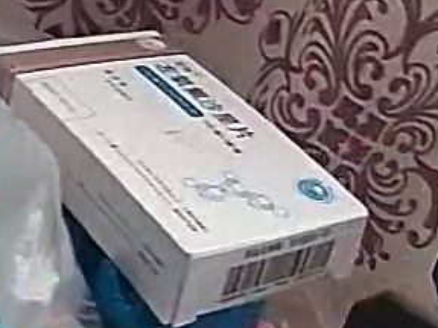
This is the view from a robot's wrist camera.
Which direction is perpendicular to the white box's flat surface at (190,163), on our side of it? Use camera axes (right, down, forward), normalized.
x=0.26, y=-0.83, z=-0.49

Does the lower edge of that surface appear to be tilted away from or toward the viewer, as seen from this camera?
Toward

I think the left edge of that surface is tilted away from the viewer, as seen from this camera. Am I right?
No

